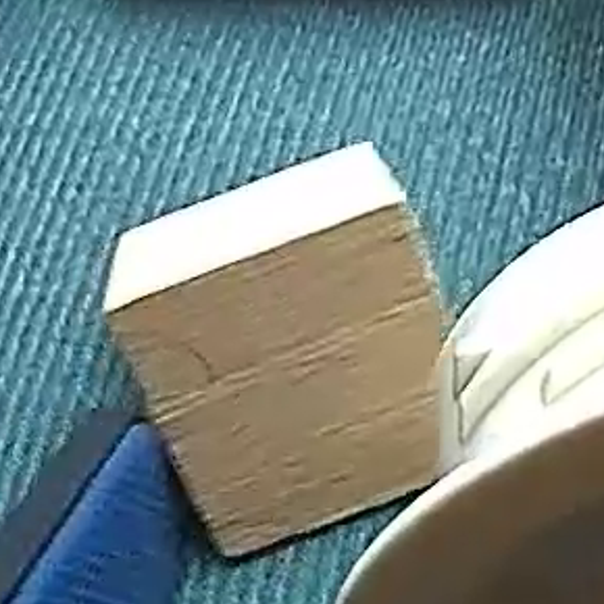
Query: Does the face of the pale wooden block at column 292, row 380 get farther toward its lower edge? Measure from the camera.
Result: yes
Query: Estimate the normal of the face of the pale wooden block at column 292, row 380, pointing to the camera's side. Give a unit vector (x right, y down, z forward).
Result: x=0.04, y=0.21, z=-0.98
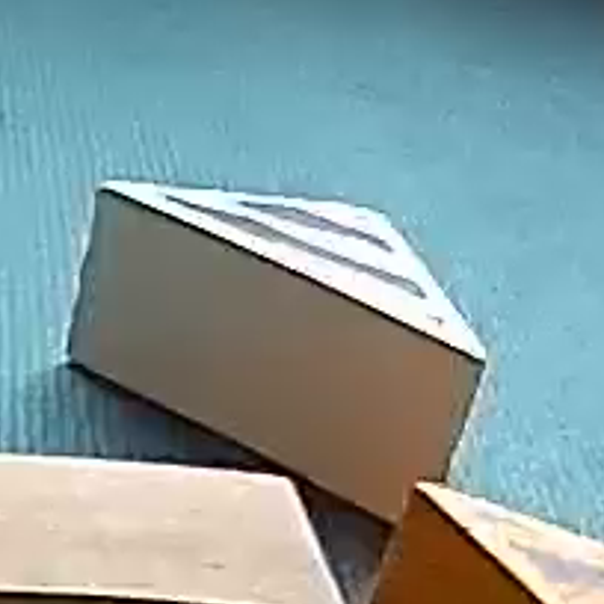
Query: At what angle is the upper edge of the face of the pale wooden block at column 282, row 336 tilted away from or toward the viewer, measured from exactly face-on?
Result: 19 degrees toward the viewer
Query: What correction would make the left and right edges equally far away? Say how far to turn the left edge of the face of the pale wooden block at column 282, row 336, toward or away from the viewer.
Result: turn it 27 degrees toward the viewer
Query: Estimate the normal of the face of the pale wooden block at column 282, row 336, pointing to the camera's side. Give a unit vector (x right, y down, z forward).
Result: x=-0.42, y=0.28, z=-0.86
